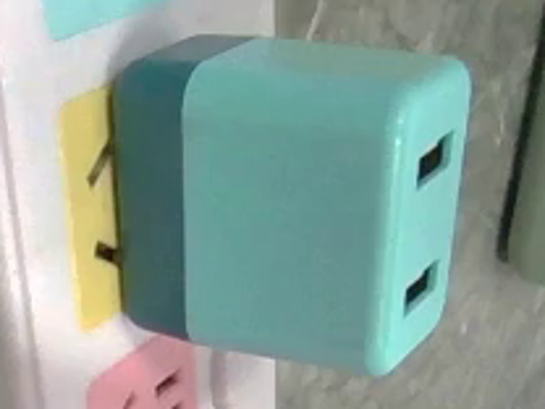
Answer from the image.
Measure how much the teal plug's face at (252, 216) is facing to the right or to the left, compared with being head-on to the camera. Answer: to the left by 28 deg
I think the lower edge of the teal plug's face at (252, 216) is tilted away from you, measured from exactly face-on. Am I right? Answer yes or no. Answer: yes
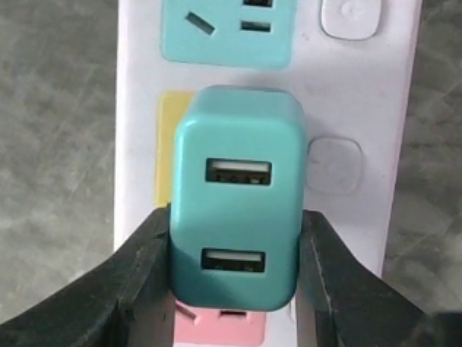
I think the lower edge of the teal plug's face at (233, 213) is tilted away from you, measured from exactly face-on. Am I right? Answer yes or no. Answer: yes
